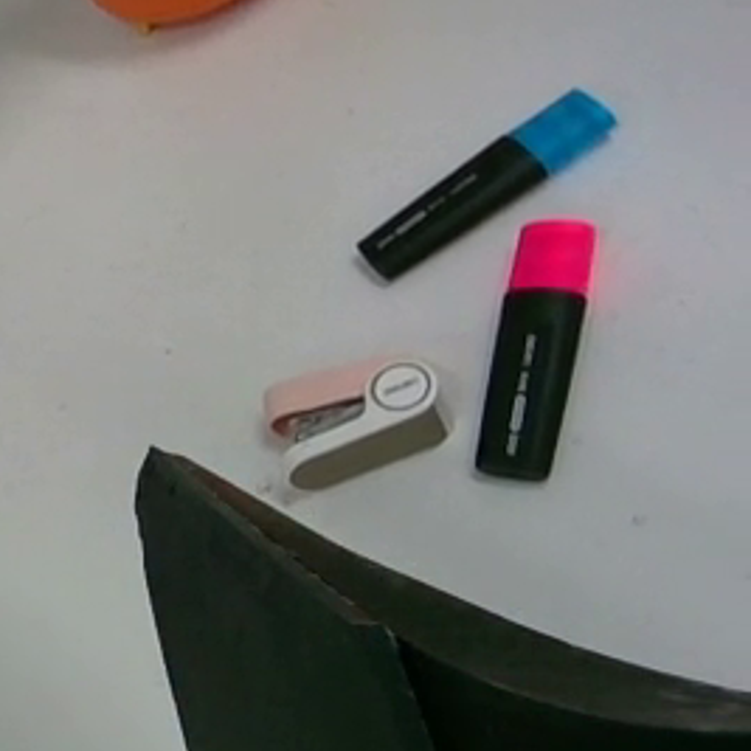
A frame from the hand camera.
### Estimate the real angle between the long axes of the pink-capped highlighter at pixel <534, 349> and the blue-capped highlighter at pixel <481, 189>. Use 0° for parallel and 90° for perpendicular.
44°.

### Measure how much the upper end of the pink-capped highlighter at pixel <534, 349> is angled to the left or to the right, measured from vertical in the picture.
Right by 11°.

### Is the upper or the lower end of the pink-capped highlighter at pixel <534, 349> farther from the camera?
Upper.

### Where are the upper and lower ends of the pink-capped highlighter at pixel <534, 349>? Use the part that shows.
<560, 218> and <508, 478>

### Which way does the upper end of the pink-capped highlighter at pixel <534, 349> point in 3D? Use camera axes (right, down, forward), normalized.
[0.21, -0.89, 0.42]

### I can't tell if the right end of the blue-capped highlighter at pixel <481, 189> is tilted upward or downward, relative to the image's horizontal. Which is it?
Up.

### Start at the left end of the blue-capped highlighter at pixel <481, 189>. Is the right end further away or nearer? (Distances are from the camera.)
Further away.

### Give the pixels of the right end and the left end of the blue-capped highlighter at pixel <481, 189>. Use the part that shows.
<603, 104> and <370, 266>

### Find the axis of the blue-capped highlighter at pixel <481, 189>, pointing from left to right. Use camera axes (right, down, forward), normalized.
[0.81, -0.59, 0.08]

